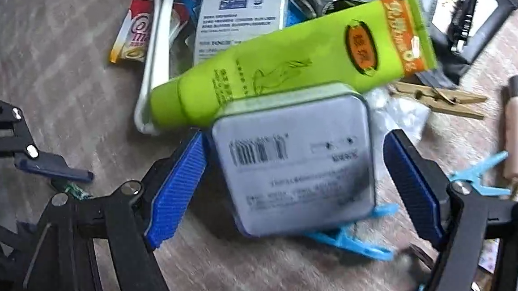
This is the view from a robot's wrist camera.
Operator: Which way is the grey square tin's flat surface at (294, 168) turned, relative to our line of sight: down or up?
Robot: down
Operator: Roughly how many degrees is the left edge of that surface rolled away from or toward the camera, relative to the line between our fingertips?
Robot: 3° toward the camera
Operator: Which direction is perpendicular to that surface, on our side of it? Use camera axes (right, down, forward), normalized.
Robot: [-0.07, 0.39, -0.92]
